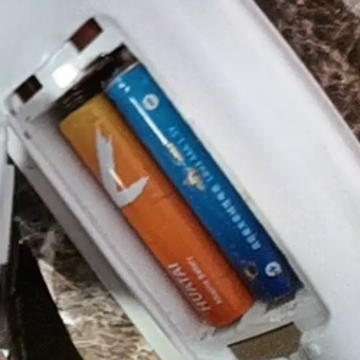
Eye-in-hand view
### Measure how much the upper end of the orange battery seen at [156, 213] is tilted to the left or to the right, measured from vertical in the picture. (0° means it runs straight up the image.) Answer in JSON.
{"direction": "left", "degrees": 36}

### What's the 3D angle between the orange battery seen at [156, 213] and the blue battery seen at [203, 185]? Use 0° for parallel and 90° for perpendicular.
2°

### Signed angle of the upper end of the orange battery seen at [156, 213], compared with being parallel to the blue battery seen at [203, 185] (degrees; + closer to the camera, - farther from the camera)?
2

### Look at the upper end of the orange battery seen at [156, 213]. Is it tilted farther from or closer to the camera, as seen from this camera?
Closer

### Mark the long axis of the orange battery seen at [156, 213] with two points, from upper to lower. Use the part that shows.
[78, 107] and [235, 321]

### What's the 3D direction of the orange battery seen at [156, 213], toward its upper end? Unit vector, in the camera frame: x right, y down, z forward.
[-0.59, -0.79, -0.19]

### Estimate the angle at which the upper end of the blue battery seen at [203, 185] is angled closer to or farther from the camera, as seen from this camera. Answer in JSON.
{"direction": "closer", "degrees": 12}

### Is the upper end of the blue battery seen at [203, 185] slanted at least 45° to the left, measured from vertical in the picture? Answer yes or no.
No

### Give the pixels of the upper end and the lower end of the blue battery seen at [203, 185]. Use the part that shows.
[118, 74] and [284, 299]

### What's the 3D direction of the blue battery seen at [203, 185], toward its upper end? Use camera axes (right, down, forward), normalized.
[-0.60, -0.79, -0.15]

